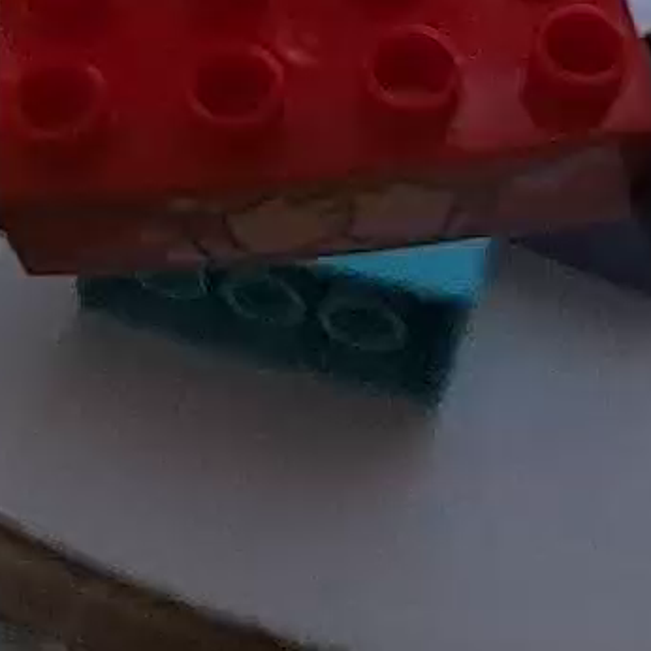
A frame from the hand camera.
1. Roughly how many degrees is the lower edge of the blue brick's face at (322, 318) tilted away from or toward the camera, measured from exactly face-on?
55° away.
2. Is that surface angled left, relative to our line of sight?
Yep.
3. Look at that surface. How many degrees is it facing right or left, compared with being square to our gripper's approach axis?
17° left.
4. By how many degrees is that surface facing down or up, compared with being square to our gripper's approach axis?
12° down.
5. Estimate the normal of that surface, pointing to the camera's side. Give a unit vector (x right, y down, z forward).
[-0.27, 0.79, -0.55]
